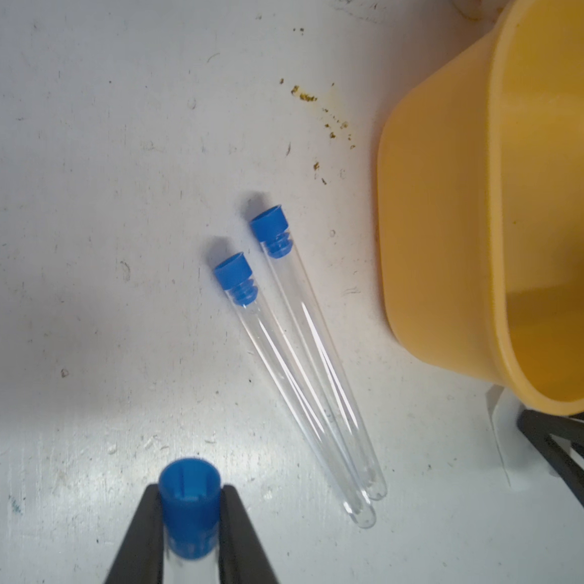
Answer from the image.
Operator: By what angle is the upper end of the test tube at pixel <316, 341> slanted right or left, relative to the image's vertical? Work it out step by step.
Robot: Ends: upper <262, 212>; lower <380, 498>
Result: 22 degrees left
